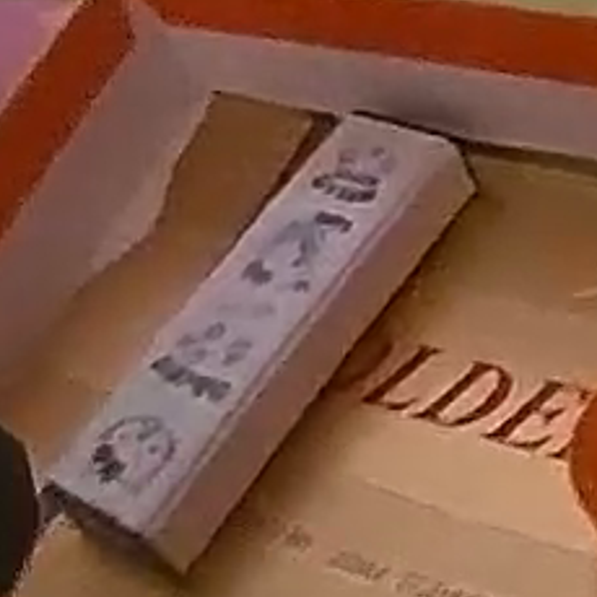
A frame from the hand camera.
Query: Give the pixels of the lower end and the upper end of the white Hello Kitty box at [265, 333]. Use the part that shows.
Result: [110, 550] and [432, 122]
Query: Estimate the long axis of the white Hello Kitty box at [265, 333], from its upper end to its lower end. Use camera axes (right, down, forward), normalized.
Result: x=-0.59, y=0.73, z=-0.35
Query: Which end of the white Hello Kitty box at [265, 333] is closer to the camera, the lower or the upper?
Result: The lower end.
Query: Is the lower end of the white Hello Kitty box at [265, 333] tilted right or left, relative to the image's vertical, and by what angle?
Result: Left by 37 degrees.
